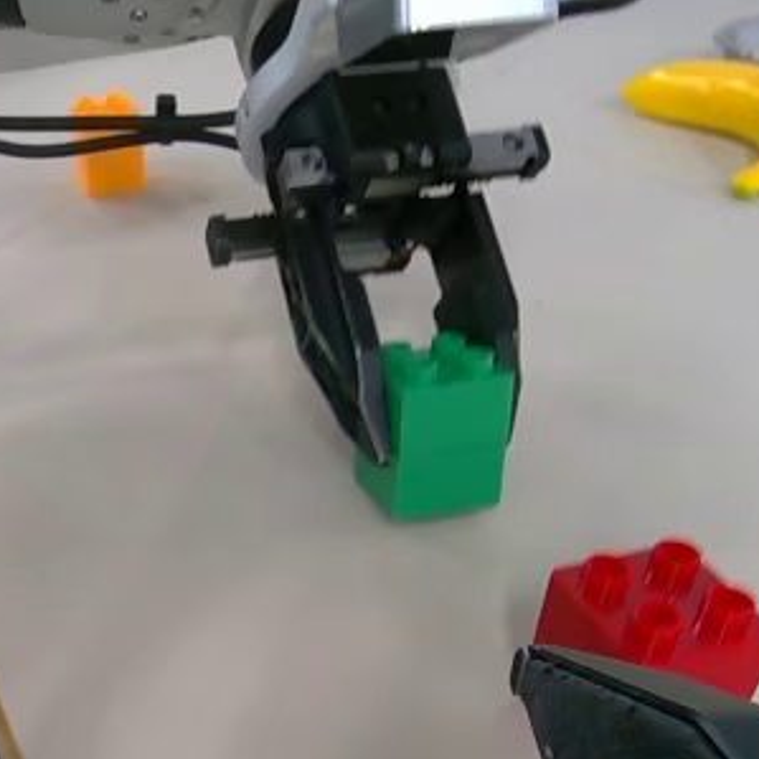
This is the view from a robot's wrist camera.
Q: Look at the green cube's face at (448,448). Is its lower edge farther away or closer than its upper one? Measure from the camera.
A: Farther away.
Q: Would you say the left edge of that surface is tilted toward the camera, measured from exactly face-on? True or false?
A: True.
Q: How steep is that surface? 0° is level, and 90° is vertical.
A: 80 degrees.
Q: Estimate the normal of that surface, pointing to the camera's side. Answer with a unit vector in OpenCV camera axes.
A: (0.34, 0.31, -0.89)
